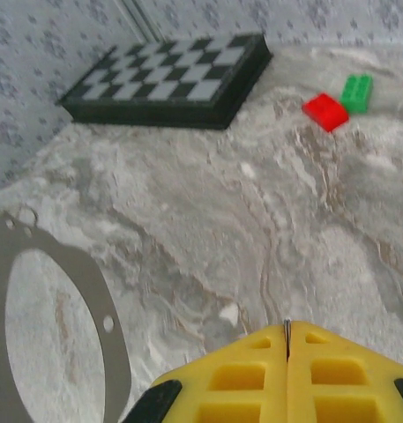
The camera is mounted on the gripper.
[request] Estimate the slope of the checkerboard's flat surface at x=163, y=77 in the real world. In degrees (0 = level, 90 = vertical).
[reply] 0 degrees.
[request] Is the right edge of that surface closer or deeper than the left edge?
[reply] Closer.
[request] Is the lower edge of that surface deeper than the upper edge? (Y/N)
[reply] N
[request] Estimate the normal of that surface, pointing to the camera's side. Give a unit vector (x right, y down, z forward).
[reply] (-0.46, -0.57, -0.68)
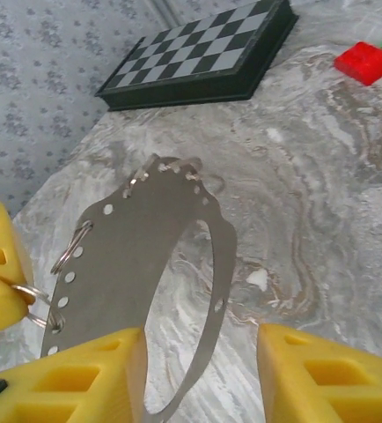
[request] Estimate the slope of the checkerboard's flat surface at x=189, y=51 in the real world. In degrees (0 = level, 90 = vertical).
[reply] 0 degrees.
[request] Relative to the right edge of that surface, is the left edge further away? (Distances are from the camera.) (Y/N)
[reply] Y
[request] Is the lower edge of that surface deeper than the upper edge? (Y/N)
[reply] N
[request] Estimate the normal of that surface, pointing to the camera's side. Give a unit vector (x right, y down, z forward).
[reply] (-0.52, -0.56, -0.65)
